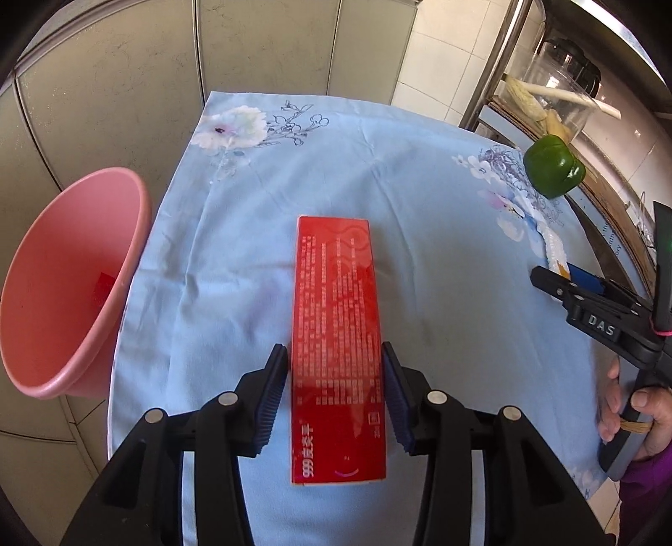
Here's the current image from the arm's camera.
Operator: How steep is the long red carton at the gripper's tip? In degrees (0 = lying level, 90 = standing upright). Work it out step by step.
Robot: Ends: upper (332, 215); lower (341, 485)
Axis, lower to upper (right, down, forward): [-0.03, -0.86, 0.51]
Up: [0.15, -0.50, -0.85]
Result: 1 deg
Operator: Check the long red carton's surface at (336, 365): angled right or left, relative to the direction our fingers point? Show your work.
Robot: Normal (right, down, forward): [0.13, -0.51, -0.85]
Fingers: [-0.02, -0.22, 0.98]
Result: Right
